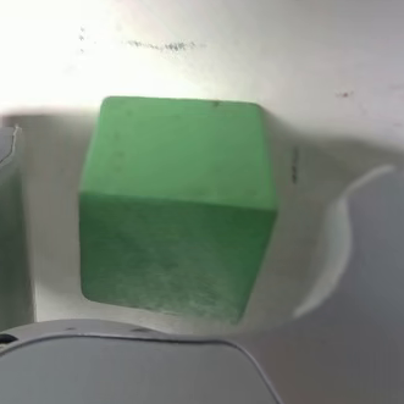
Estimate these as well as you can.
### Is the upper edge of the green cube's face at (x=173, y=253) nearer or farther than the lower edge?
Nearer

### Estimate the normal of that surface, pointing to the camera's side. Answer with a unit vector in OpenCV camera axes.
x=0.04, y=0.54, z=-0.84

